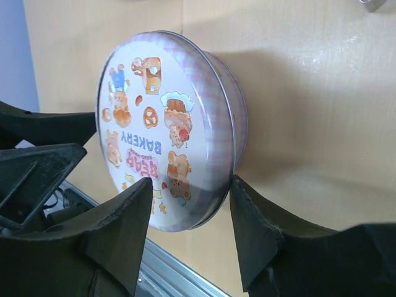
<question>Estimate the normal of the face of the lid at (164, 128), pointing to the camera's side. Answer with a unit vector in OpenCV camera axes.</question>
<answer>[-0.65, 0.18, -0.74]</answer>
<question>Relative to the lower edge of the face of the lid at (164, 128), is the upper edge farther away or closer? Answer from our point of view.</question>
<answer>Closer</answer>
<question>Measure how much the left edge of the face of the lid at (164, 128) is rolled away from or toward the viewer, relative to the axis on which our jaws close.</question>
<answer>Away by 40°</answer>
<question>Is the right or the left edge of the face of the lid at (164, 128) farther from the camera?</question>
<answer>Left</answer>
